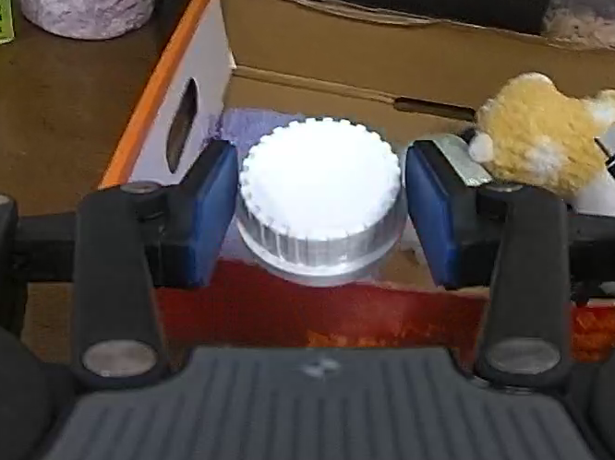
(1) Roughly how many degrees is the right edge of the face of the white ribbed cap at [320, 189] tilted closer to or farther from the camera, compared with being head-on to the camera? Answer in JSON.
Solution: {"direction": "closer", "degrees": 2}
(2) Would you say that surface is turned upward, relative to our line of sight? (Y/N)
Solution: Y
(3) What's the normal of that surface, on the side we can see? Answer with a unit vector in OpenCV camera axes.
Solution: (-0.05, -0.53, -0.85)
